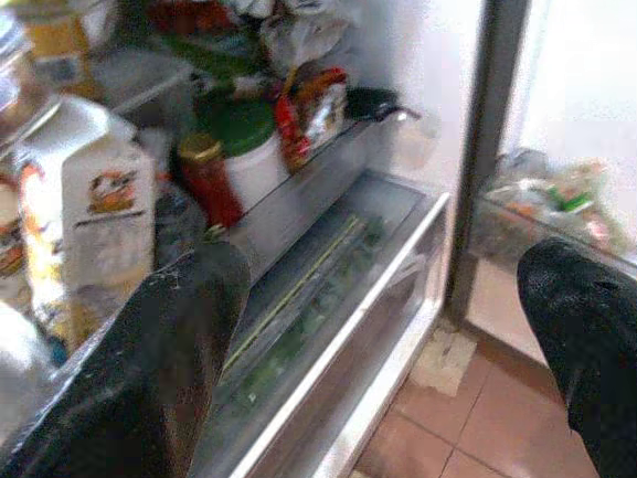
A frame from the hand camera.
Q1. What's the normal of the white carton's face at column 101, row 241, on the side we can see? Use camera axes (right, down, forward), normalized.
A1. (0.73, 0.38, -0.57)

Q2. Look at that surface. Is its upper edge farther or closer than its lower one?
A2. closer

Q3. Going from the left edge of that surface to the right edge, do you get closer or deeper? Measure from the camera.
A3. deeper

